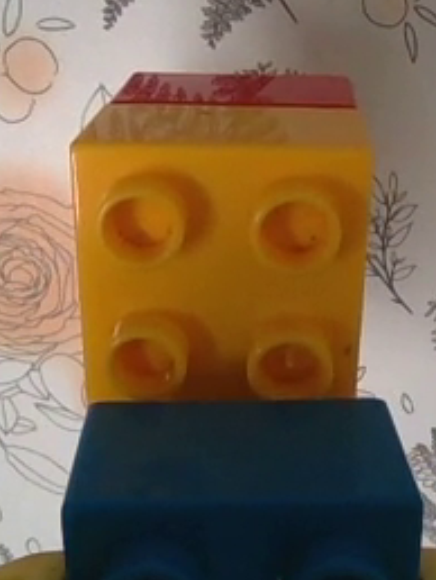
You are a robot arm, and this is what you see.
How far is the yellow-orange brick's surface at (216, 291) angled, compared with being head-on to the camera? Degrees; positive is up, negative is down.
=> -20
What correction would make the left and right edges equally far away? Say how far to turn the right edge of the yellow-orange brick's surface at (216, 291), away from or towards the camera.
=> turn it 4 deg away from the camera
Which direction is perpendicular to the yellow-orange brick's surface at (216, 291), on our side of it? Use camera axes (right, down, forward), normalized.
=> [-0.07, 0.35, -0.94]
